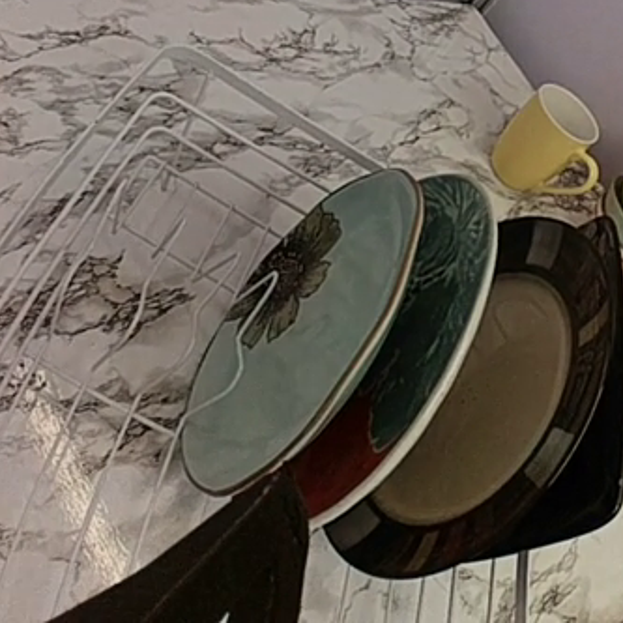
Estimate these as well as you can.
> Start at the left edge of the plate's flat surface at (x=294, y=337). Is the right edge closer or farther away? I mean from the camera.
Closer.
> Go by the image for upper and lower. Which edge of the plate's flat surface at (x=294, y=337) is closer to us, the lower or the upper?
Lower.
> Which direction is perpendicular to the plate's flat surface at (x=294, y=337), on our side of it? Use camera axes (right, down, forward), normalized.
[-0.76, -0.53, -0.37]
